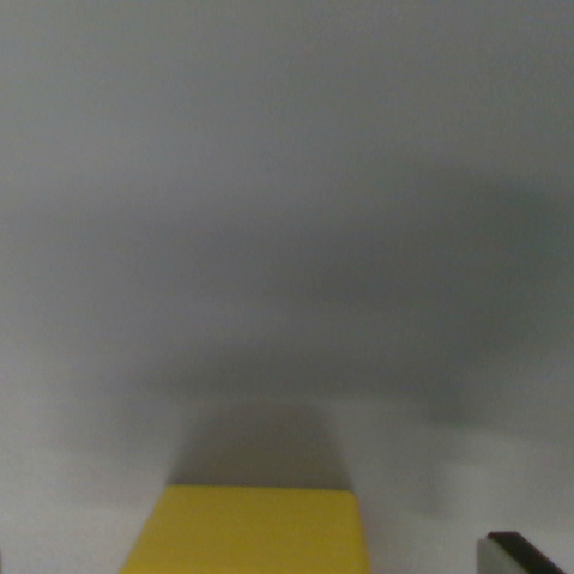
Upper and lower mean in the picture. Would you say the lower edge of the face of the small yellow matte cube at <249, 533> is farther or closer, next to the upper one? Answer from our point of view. closer
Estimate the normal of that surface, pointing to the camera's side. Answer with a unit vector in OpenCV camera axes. x=0.01, y=-0.99, z=-0.10
